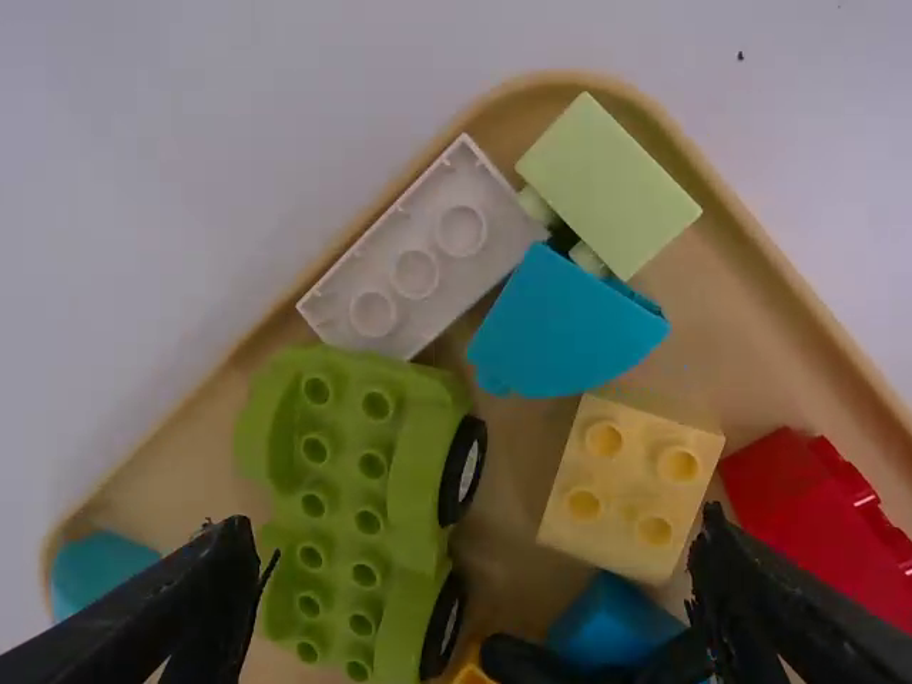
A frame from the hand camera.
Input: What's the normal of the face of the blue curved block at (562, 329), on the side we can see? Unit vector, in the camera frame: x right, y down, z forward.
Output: [-0.31, 0.20, -0.93]
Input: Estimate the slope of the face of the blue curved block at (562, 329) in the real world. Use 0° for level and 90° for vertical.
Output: 2°
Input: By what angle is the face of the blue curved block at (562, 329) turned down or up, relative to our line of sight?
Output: 10° down
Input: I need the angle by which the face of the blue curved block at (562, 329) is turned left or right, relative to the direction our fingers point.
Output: 17° left
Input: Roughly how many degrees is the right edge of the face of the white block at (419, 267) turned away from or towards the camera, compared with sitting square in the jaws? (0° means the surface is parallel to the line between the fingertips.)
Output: 18° towards the camera
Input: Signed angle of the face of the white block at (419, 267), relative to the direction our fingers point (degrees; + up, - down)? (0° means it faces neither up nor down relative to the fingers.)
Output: 16
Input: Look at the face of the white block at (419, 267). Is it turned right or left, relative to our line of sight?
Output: Left
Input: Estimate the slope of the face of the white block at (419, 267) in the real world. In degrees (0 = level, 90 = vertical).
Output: 0°
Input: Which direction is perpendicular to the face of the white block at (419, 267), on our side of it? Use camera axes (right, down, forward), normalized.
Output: [-0.33, 0.16, -0.93]
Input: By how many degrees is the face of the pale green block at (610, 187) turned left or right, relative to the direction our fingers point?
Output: 16° left
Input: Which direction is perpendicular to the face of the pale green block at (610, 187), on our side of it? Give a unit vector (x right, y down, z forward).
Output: [-0.28, 0.13, -0.95]
